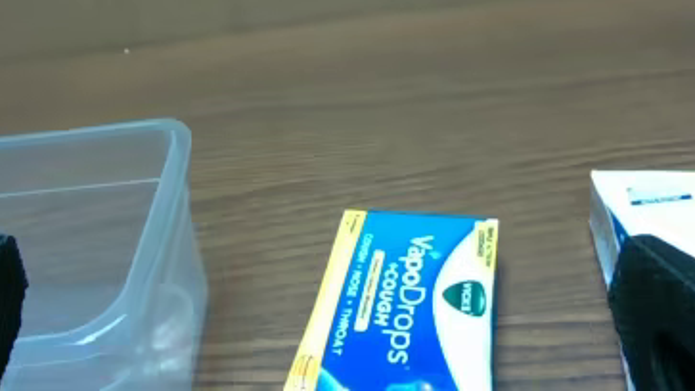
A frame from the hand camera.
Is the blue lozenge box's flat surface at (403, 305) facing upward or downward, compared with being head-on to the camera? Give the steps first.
Normal (right, down, forward): [-0.12, -0.77, -0.63]
Result: up
